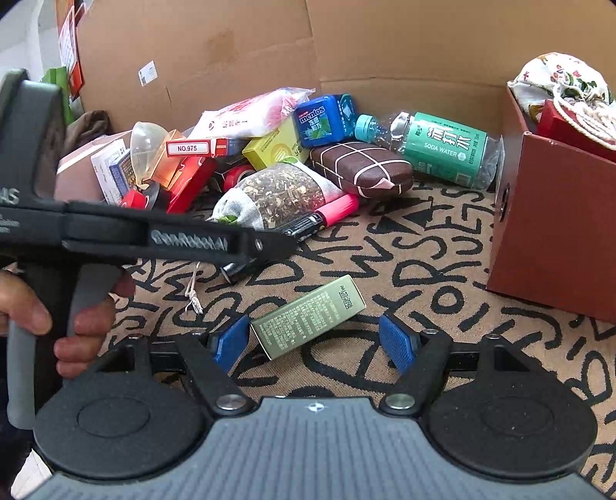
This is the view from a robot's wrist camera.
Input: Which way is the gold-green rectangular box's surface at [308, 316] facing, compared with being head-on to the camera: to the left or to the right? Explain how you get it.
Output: Normal (right, down, forward): (0.14, -0.31, -0.94)
Result: To the right
